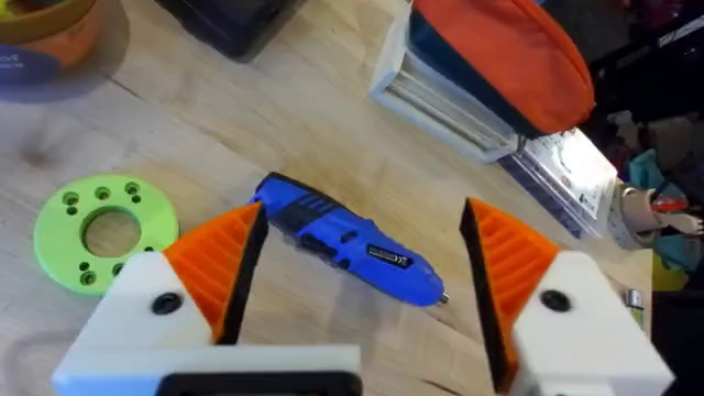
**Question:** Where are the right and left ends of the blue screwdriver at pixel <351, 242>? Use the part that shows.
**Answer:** <446, 302> and <259, 184>

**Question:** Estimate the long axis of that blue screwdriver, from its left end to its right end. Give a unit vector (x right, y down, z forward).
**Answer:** [0.82, 0.54, 0.21]

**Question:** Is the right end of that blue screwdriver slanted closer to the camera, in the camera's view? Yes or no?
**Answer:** no

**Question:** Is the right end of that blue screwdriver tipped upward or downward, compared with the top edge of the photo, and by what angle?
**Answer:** downward by 32 degrees

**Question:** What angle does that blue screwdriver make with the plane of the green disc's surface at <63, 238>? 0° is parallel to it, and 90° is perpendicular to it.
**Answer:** 3 degrees

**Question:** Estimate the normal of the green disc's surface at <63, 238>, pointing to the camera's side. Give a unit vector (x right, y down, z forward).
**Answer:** [0.46, -0.25, -0.85]

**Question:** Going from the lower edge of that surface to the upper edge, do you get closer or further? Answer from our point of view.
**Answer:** further

